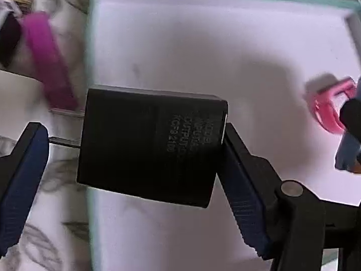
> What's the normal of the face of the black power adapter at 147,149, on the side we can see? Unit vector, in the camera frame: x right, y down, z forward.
(0.03, 0.19, -0.98)
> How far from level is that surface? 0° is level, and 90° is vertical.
26 degrees
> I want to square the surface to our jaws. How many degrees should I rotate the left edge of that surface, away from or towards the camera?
Turn it towards the camera by 9 degrees
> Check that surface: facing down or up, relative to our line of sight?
Down
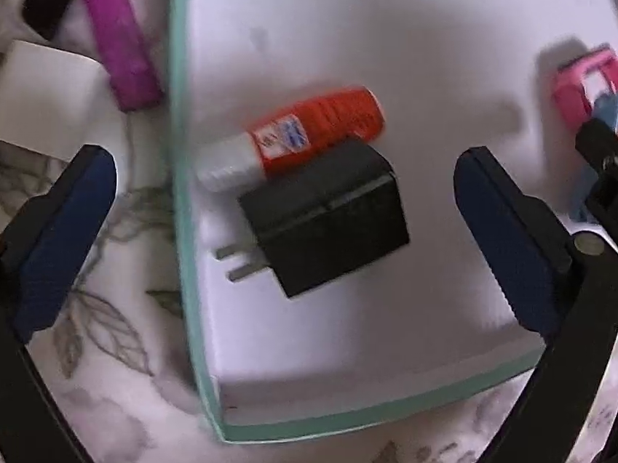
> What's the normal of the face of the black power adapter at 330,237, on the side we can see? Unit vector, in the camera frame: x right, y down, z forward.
(0.32, 0.51, -0.80)
